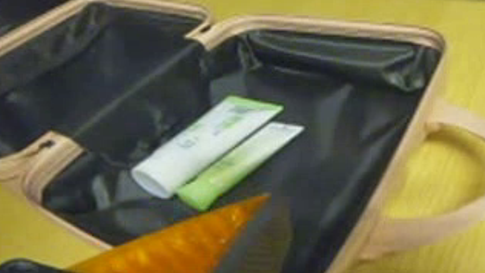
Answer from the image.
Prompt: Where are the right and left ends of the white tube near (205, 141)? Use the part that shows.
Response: (271, 95) and (142, 188)

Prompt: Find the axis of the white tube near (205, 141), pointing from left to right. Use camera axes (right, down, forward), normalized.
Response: [0.66, -0.56, 0.51]

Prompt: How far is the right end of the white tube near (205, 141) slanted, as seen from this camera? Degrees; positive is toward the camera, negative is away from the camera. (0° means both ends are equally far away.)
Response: -27

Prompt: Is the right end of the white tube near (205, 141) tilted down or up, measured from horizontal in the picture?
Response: up

